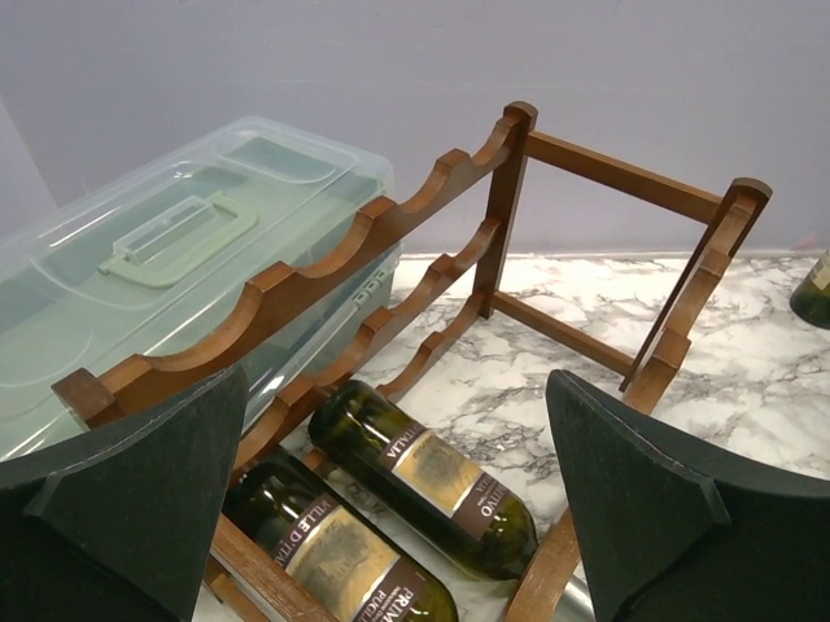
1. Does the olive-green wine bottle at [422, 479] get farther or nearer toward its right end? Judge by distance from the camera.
nearer
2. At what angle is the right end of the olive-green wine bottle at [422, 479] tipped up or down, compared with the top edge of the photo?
down by 39°
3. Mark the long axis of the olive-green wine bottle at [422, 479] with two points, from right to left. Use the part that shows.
[528, 565] and [326, 399]
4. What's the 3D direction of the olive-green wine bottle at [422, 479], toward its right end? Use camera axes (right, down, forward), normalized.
[0.78, 0.54, -0.33]
